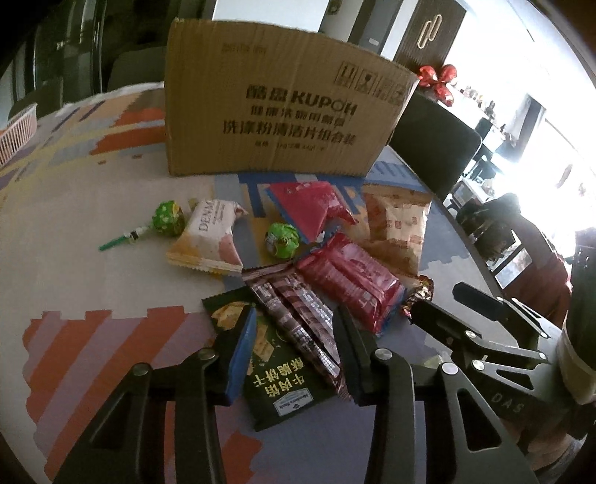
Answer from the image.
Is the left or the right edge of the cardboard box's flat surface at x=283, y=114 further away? The right edge.
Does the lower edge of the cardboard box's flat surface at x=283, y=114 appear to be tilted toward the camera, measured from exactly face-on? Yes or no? No.
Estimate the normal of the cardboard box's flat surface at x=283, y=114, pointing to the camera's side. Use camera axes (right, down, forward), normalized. [0.27, 0.81, -0.52]
